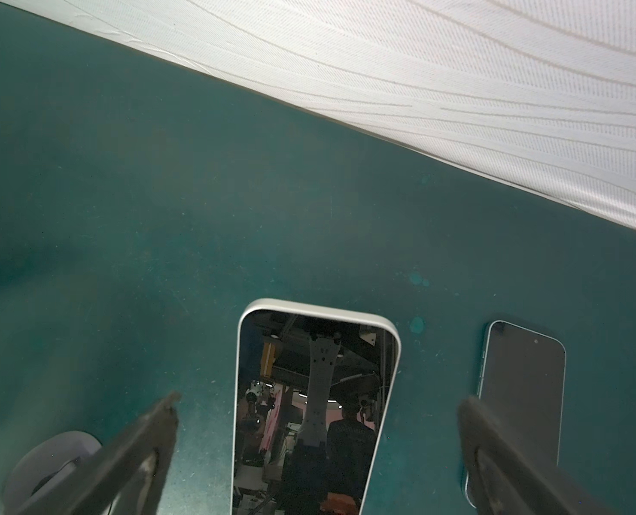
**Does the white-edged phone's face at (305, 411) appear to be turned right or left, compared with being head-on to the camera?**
left

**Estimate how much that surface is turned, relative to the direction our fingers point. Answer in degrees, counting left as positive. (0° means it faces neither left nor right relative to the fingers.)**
5

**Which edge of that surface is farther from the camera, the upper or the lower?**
the lower edge

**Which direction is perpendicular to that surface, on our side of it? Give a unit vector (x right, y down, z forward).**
x=-0.08, y=0.36, z=-0.93

